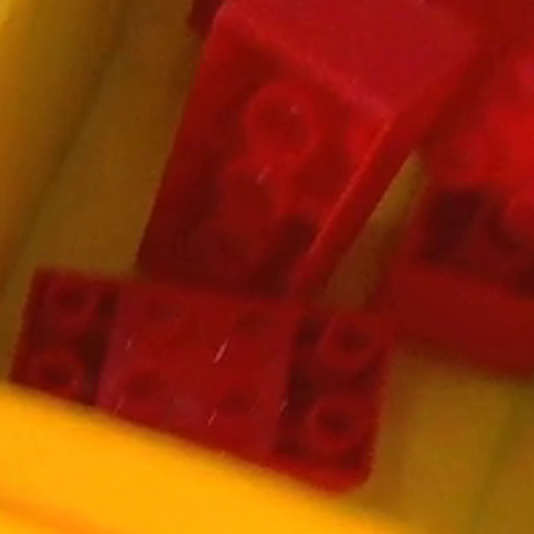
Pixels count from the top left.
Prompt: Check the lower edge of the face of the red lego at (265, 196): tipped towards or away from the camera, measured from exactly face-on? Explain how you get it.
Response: Normal (right, down, forward): (-0.43, 0.61, -0.67)
Result: away from the camera

